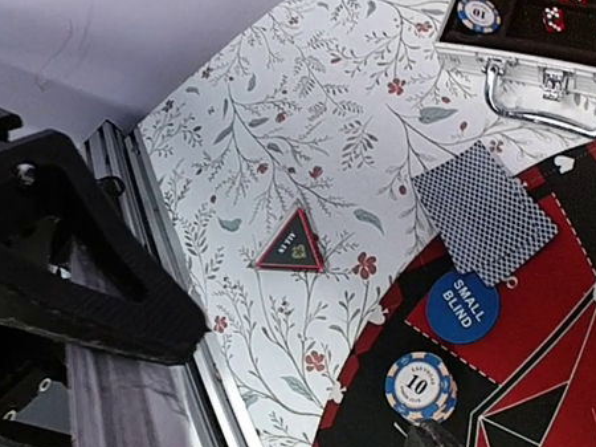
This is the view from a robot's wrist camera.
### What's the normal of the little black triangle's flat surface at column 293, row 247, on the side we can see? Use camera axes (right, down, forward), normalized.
(-0.44, -0.40, -0.80)

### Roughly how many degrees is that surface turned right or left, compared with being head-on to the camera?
Left by 29 degrees.

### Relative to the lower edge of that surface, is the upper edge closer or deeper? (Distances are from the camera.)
Deeper.

